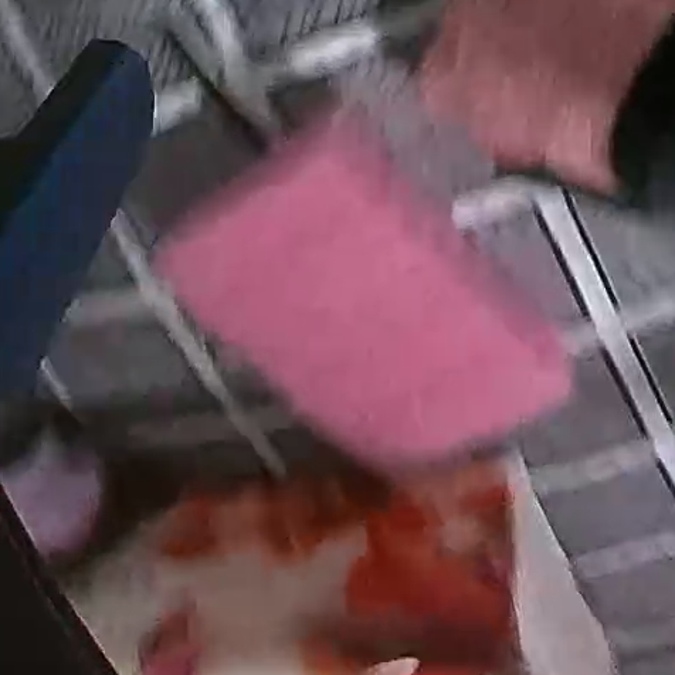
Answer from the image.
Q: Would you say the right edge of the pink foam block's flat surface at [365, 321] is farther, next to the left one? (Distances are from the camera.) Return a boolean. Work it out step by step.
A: Normal (right, down, forward): (-0.17, 0.61, -0.77)
Result: False
